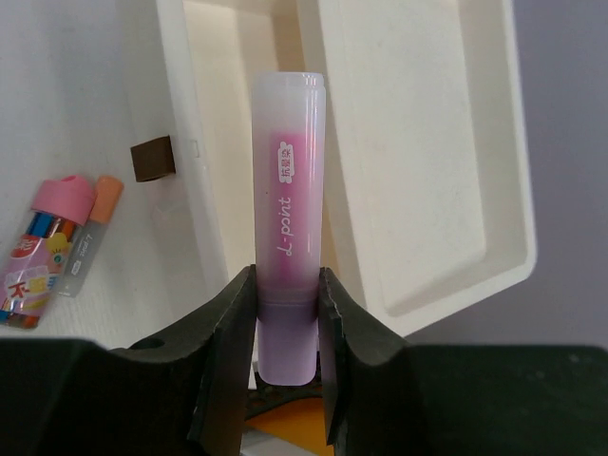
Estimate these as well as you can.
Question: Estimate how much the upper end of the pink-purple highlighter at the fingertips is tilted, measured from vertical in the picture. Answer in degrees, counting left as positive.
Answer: 1

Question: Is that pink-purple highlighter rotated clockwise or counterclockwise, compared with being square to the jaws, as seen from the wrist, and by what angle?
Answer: 1 deg counterclockwise

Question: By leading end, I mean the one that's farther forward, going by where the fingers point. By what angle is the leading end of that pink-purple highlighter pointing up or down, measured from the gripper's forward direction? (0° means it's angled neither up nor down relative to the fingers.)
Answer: 55 deg up

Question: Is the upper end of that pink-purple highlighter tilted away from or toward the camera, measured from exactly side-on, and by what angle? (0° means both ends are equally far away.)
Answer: 18 deg toward

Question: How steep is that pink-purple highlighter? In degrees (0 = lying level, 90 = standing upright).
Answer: 13 deg

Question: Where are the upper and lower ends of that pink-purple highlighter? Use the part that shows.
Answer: <285, 72> and <292, 385>

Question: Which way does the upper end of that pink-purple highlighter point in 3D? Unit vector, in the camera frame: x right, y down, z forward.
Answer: [-0.01, -0.97, -0.25]

